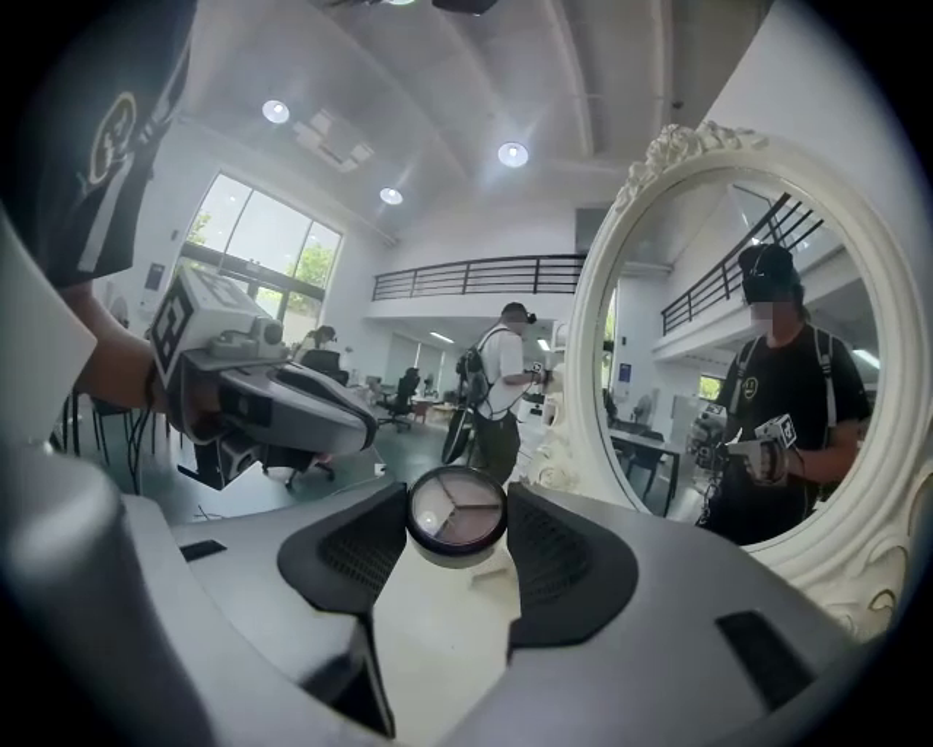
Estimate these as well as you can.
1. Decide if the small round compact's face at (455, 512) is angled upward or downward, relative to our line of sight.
up
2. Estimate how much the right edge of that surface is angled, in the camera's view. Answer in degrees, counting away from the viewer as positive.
2
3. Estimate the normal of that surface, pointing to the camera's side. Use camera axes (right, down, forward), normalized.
[0.07, -0.80, -0.60]
